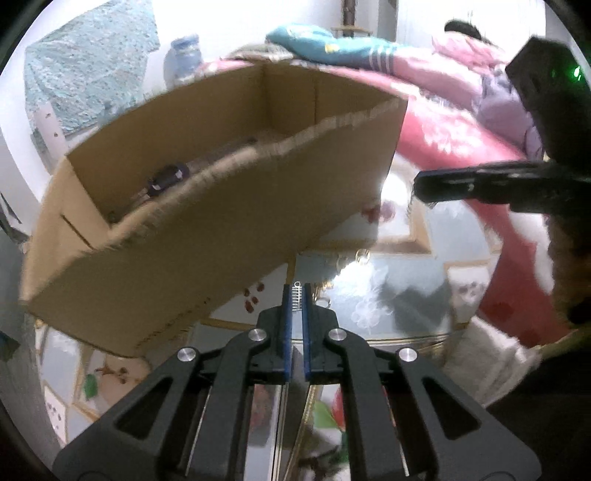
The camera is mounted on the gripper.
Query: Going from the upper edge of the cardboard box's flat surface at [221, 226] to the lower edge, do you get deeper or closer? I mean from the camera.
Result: deeper
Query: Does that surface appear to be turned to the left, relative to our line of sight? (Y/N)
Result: N
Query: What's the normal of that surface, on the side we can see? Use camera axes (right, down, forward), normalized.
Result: [0.63, 0.64, -0.44]
